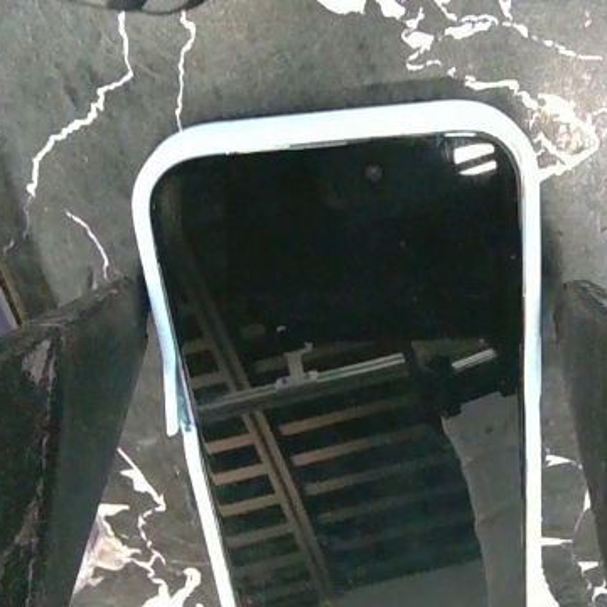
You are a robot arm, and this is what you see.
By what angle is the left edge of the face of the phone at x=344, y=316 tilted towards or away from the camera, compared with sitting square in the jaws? 4° towards the camera
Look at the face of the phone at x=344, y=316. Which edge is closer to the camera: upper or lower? the upper edge
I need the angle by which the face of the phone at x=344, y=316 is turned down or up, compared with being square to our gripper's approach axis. 34° up
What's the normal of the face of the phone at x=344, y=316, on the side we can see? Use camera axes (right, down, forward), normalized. [-0.02, 0.40, -0.92]
